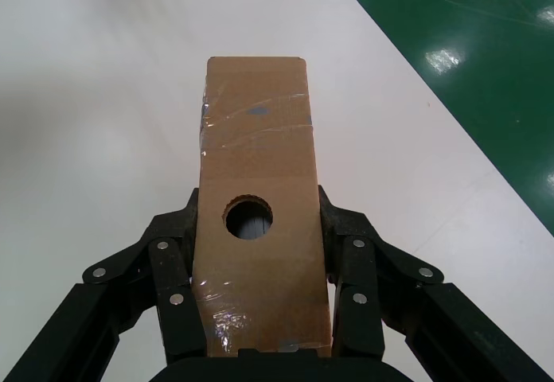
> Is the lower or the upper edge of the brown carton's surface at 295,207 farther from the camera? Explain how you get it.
Normal (right, down, forward): x=0.09, y=-0.42, z=-0.90
Result: Upper
